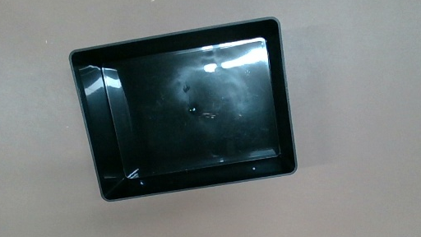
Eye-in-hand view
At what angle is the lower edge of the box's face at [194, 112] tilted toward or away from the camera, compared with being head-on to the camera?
Away by 3 degrees.

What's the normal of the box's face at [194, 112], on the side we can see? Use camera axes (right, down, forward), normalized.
[-0.07, 0.08, -0.99]

